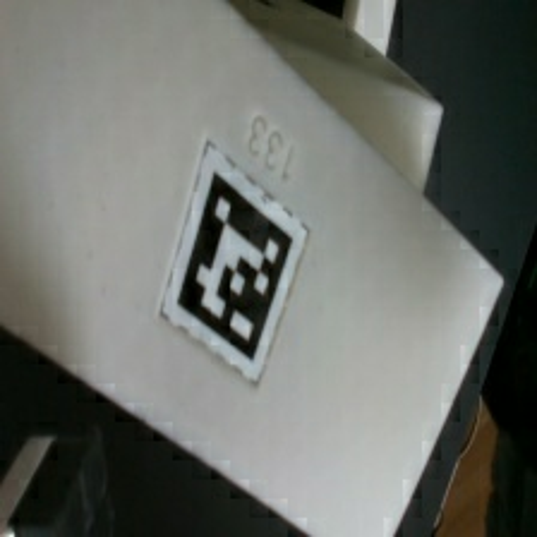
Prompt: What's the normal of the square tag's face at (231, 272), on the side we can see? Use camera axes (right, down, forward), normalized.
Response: (0.07, 0.37, -0.93)

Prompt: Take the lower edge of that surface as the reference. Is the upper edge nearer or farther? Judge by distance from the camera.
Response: Nearer

